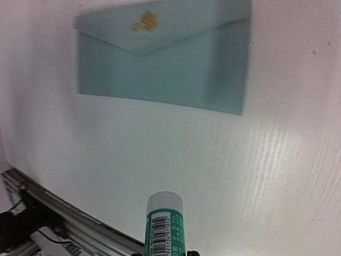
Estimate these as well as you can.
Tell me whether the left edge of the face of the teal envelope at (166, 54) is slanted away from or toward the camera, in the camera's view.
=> Away.
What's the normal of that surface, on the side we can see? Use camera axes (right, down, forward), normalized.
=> [-0.40, 0.29, -0.87]
